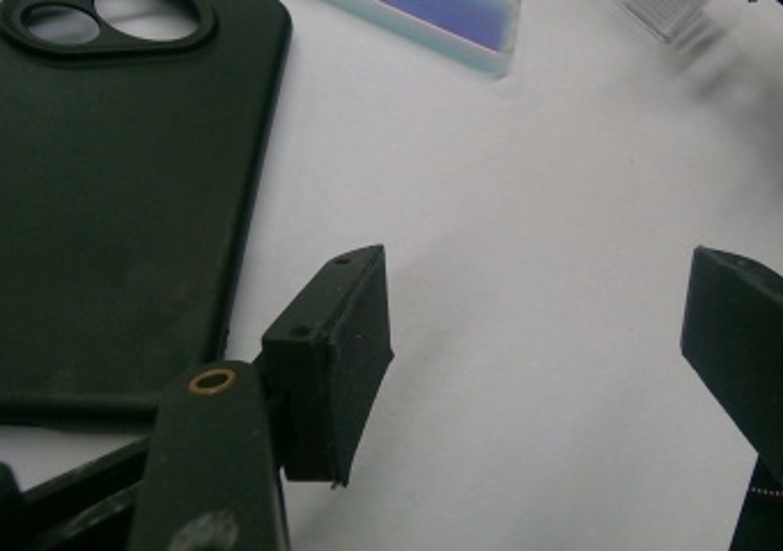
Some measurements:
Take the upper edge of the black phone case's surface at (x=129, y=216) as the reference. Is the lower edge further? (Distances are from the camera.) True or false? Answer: False
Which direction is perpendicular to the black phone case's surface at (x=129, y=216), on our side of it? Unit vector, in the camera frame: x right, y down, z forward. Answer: (0.23, -0.47, -0.85)
